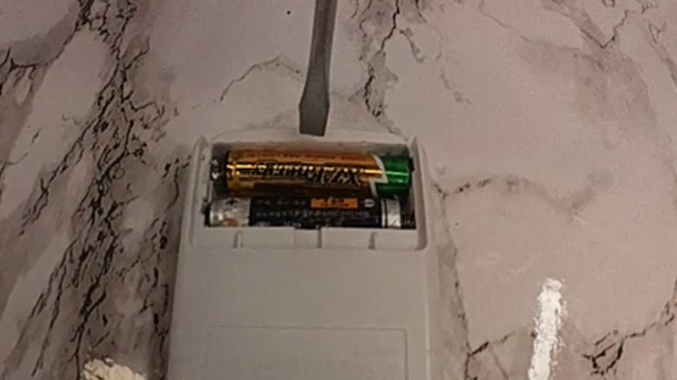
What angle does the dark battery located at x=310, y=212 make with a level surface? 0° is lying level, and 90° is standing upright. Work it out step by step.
Ends: left x=206, y=212; right x=414, y=215
Axis, right to left (right, down, forward): [-1.00, -0.02, -0.04]
Up: [0.05, -0.50, -0.87]
Result: 1°
